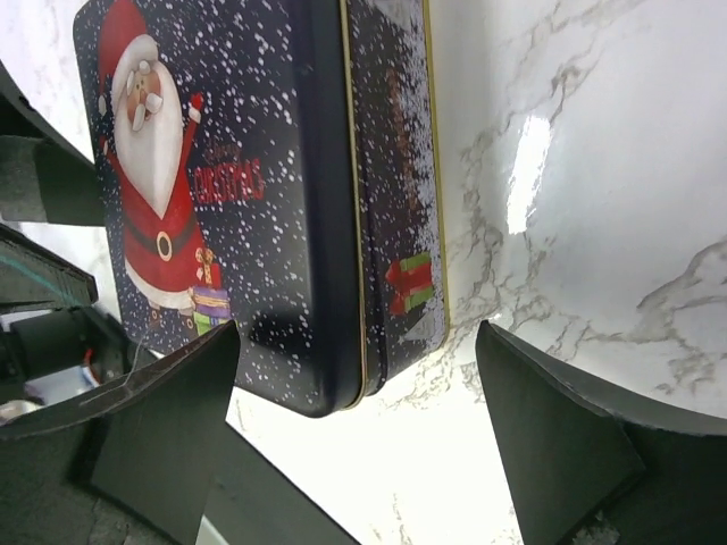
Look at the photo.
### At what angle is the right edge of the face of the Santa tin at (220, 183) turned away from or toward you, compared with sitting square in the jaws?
Toward me by 41°.

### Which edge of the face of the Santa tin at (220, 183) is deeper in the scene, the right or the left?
The left edge.

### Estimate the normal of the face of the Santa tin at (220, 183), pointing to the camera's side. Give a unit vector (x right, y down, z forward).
(-0.65, 0.17, -0.74)

